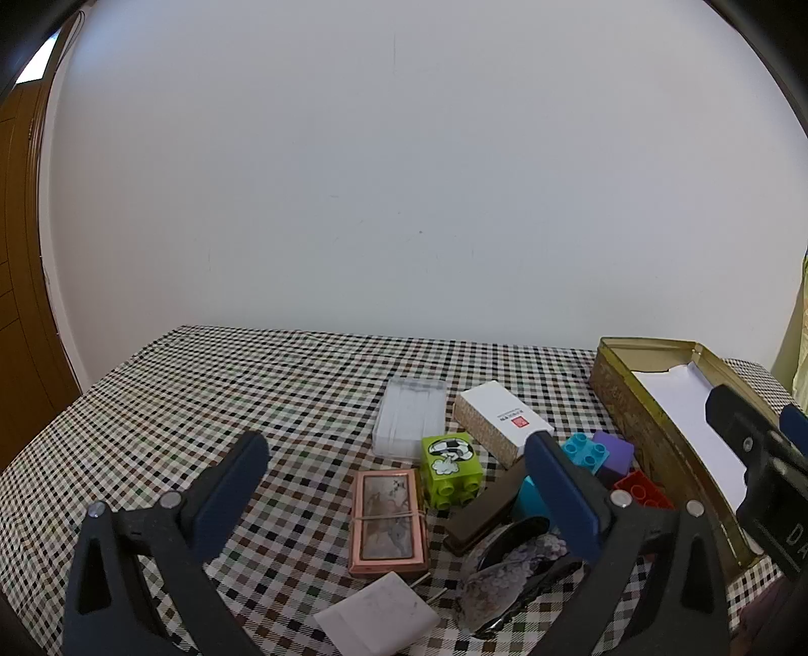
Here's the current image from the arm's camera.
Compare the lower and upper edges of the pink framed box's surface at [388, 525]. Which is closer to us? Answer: Lower.
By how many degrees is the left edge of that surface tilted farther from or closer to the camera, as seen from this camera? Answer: Farther by 4 degrees.
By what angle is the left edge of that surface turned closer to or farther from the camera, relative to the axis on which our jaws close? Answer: Farther by 4 degrees.
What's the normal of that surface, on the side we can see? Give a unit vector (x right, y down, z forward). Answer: [-0.04, -0.90, -0.43]
